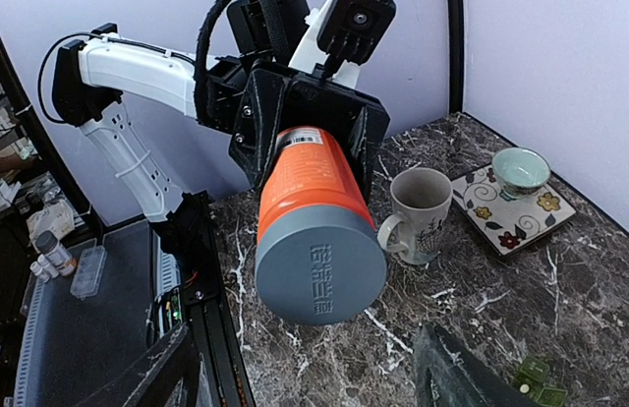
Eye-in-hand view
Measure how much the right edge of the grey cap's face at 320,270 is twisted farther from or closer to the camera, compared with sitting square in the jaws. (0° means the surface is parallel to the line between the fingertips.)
4° farther from the camera.
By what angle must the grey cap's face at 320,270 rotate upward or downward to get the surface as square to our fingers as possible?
Turn it 6° downward.
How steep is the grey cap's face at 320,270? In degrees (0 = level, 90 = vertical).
73°.
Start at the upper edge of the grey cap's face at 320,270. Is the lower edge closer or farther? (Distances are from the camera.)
Farther.
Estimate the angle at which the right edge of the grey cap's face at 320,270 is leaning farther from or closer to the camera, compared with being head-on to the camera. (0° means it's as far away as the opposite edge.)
8° farther from the camera.
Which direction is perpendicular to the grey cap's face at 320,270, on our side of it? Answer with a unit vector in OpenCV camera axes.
[0.09, 0.42, -0.90]
